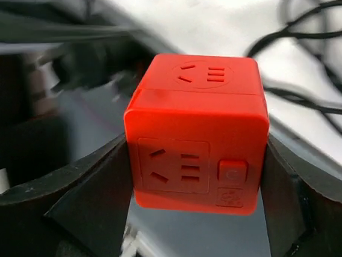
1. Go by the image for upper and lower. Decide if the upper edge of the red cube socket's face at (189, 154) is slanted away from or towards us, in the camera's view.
towards us
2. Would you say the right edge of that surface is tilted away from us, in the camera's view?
no
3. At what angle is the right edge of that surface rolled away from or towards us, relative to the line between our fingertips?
towards us by 3°
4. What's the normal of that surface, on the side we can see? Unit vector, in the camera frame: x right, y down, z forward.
(-0.17, 0.50, -0.85)
